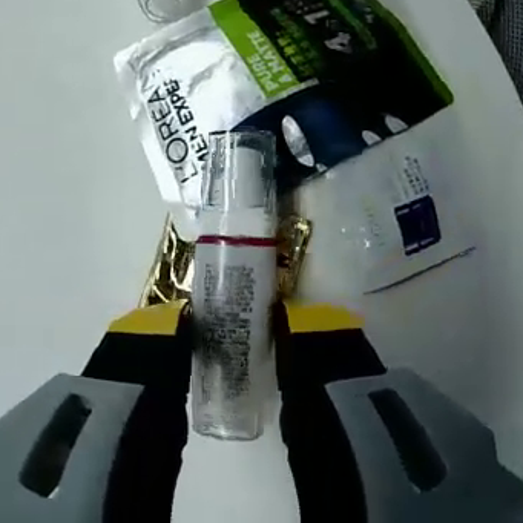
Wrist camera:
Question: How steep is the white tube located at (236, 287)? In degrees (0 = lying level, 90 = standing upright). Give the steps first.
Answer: Ends: upper (238, 131); lower (231, 439)
Axis, lower to upper (right, down, forward): x=0.00, y=-1.00, z=0.06
Up: x=-0.05, y=0.01, z=-1.00
Result: 4 degrees

